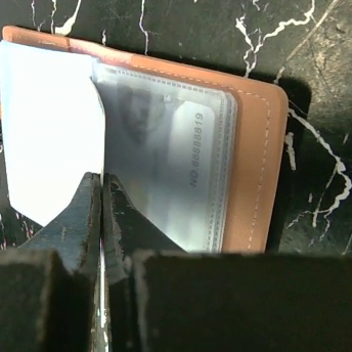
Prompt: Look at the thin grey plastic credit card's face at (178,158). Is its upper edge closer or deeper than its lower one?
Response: Closer

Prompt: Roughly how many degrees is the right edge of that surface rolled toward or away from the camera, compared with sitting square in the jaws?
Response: 43° toward

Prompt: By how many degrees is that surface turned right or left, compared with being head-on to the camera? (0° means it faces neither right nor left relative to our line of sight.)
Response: 35° left

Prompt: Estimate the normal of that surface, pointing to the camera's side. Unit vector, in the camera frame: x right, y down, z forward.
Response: x=-0.57, y=0.28, z=-0.78

